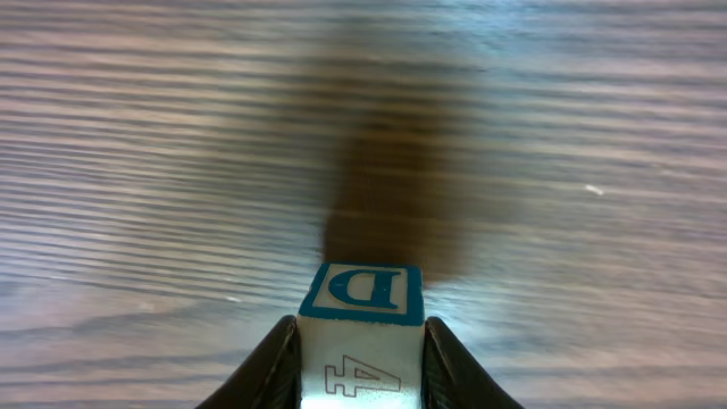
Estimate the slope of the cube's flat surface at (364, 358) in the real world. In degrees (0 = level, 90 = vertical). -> 8°.
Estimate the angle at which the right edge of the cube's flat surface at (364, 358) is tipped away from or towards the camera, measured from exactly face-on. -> 8° towards.
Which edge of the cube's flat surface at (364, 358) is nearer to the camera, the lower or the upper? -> Upper.
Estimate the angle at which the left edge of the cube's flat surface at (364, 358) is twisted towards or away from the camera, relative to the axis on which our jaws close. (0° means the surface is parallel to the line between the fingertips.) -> 7° away.
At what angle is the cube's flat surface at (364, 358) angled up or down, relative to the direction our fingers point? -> 16° up.
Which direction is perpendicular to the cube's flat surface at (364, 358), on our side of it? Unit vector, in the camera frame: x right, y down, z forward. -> x=-0.12, y=0.15, z=-0.98
